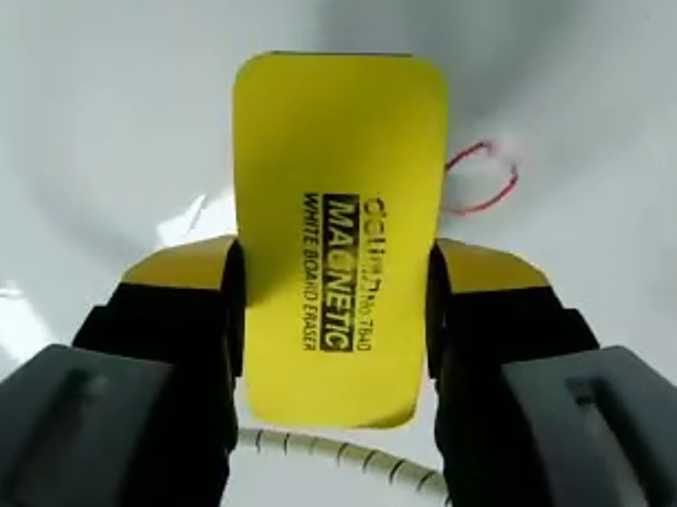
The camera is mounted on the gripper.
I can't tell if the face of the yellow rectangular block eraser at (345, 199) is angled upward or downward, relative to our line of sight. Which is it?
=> down
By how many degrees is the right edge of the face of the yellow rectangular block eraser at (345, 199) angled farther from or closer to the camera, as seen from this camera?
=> farther by 1 deg
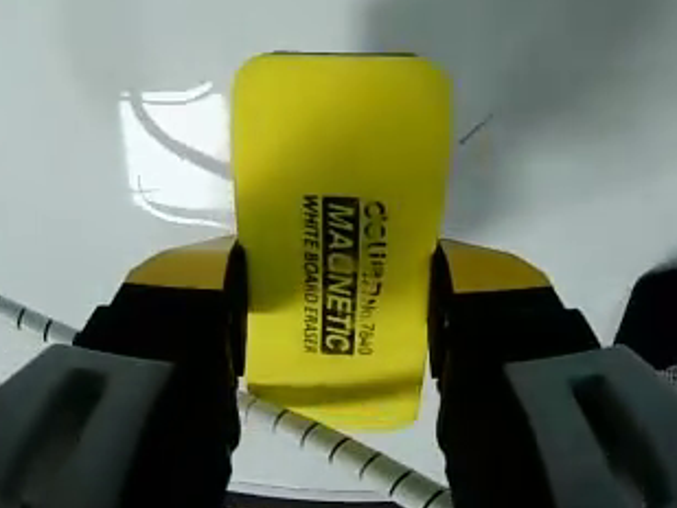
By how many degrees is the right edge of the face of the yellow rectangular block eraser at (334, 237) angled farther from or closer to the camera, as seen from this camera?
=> closer by 5 deg
